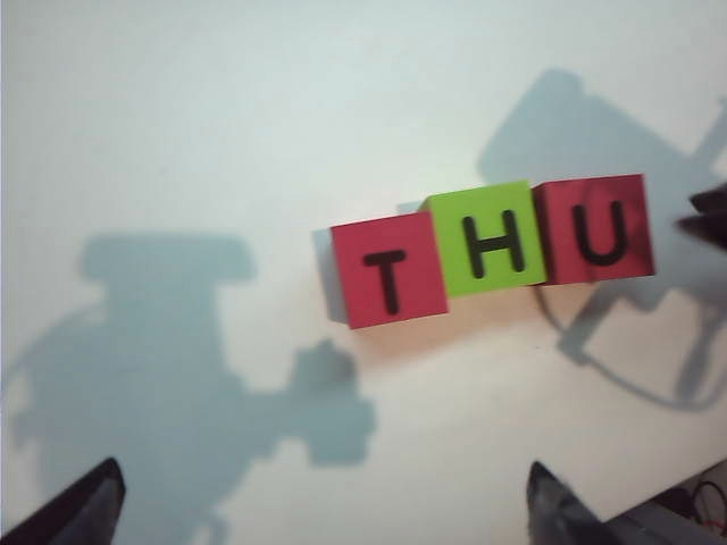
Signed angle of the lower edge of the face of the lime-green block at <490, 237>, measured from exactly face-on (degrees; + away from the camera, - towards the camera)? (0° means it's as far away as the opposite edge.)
-6

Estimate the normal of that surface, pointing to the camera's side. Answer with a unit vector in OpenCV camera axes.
(0.02, -0.03, -1.00)

